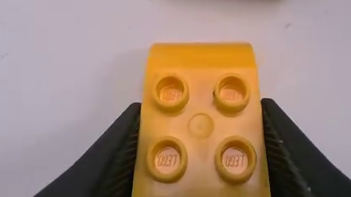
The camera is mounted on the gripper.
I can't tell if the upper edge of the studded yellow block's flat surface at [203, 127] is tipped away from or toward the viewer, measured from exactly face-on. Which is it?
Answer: away
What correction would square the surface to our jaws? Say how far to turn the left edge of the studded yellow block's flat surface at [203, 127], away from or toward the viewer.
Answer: turn it 1° away from the viewer
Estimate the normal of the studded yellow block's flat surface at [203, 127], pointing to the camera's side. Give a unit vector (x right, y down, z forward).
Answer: x=-0.06, y=-0.25, z=-0.97
